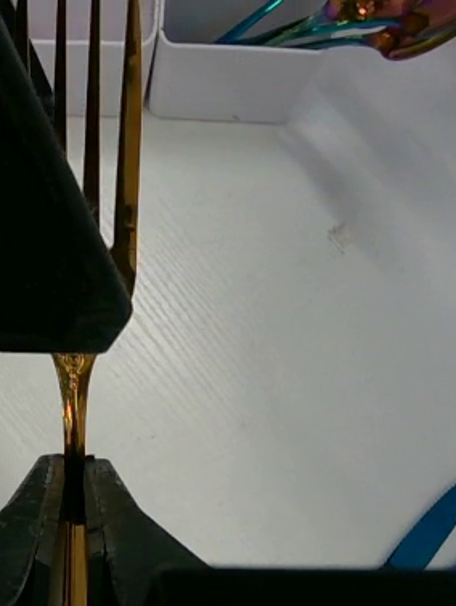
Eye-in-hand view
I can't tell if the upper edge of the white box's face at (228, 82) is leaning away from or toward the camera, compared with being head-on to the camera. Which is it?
Toward the camera.
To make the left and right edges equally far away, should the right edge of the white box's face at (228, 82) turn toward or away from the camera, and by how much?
Turn it 4° toward the camera.
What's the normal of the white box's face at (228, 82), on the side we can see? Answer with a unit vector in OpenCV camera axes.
(0.00, 0.96, -0.27)
